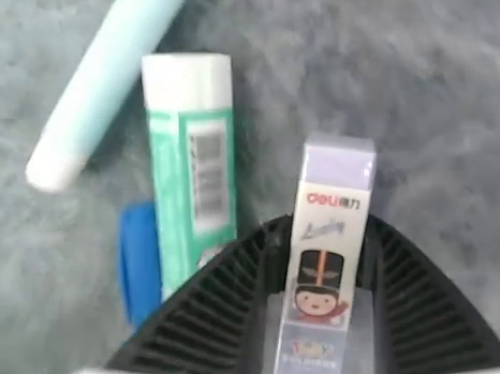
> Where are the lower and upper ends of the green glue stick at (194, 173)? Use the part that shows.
(194, 295) and (194, 53)
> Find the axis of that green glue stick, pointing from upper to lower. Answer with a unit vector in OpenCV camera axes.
(-0.02, 0.95, 0.31)
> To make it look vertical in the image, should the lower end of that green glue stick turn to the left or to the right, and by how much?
0 degrees.
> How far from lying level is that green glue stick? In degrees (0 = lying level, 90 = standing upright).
1 degree.
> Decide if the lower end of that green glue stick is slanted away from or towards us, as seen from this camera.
Away from us.
